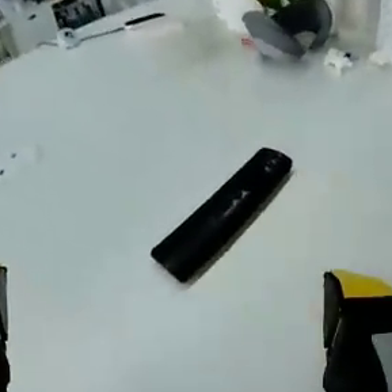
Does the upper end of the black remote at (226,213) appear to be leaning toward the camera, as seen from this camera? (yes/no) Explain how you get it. Ends: upper (282,151); lower (165,270)
Axis, lower to upper (right, down, forward): [0.68, -0.63, 0.38]
Result: no
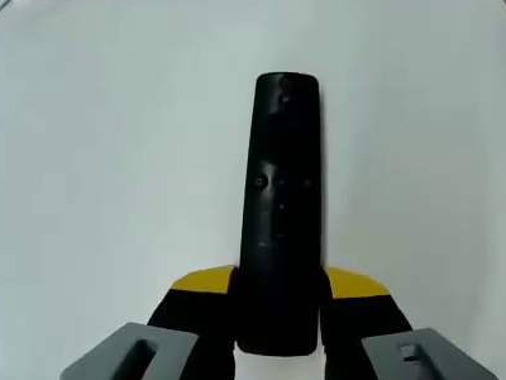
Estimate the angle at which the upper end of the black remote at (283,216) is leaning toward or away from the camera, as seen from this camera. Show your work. Ends: upper (289,74); lower (277,355)
Axis, lower to upper (right, down, forward): [0.08, -0.97, 0.22]
Result: 10 deg away
